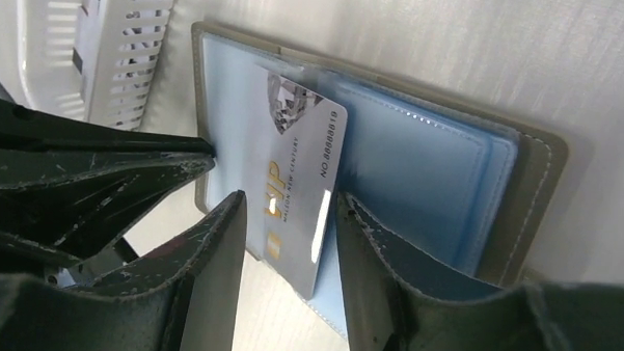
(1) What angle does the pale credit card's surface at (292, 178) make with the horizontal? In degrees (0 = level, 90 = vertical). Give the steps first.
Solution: Normal (right, down, forward): x=-0.75, y=0.22, z=-0.62
Up: x=-0.66, y=0.26, z=-0.70
Result: 8°
